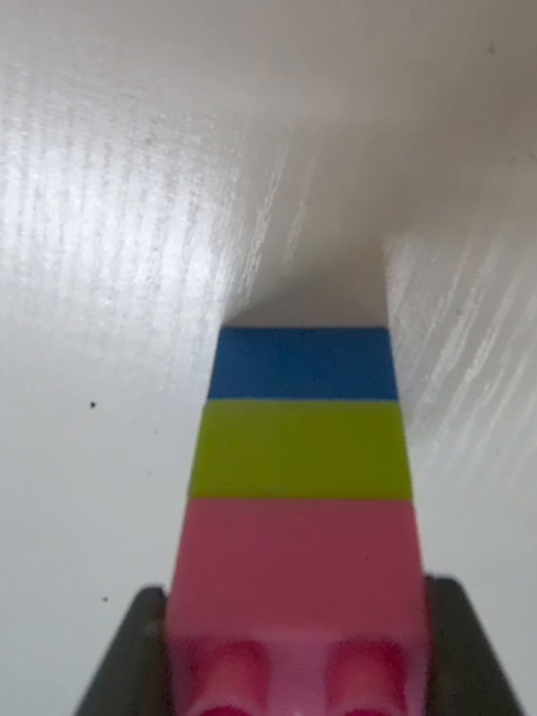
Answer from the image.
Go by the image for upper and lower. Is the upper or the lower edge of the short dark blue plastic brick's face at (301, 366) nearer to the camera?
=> the lower edge
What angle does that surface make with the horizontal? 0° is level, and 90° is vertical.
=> 84°
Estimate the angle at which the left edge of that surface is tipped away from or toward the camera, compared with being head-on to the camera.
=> 3° toward the camera
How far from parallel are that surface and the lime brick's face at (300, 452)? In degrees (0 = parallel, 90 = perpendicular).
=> 6°
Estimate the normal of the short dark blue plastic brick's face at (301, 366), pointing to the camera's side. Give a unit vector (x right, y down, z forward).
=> [0.01, -0.86, -0.51]
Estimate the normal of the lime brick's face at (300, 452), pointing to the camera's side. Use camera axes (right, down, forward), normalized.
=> [0.01, -0.81, -0.59]
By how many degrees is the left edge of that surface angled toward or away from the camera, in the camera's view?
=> 3° toward the camera
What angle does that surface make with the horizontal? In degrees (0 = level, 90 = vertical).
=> 90°
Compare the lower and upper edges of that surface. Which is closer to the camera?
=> the lower edge
